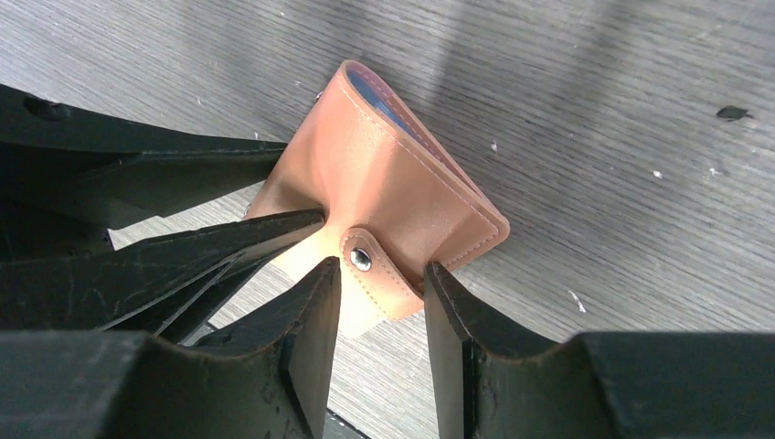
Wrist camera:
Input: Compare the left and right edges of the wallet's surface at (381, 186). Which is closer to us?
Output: Right
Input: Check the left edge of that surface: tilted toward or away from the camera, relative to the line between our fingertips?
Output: Away
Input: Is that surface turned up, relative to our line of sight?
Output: No
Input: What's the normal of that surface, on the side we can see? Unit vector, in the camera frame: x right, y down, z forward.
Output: [-0.40, 0.52, -0.76]
